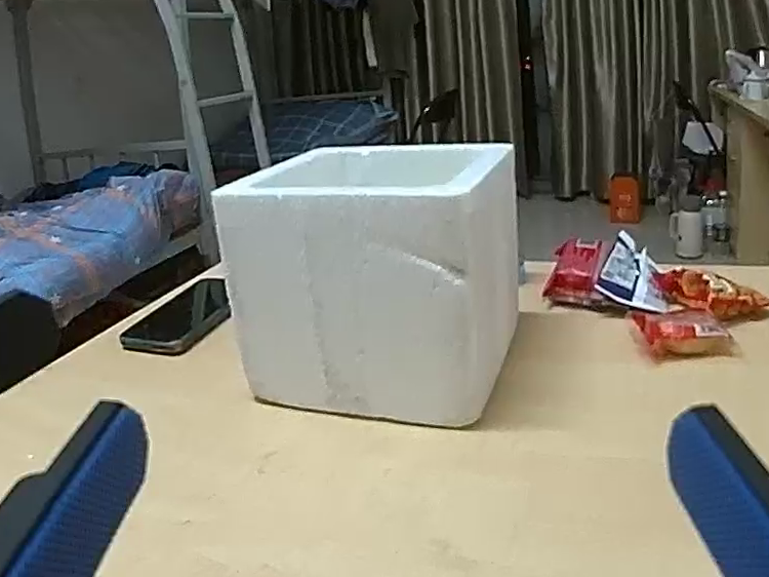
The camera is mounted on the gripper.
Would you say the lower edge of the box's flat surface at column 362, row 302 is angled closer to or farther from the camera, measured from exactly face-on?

Farther

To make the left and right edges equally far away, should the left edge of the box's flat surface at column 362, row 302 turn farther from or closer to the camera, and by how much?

Turn it 23 deg closer to the camera

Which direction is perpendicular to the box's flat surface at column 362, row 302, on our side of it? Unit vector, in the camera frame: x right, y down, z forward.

x=-0.33, y=0.38, z=-0.86

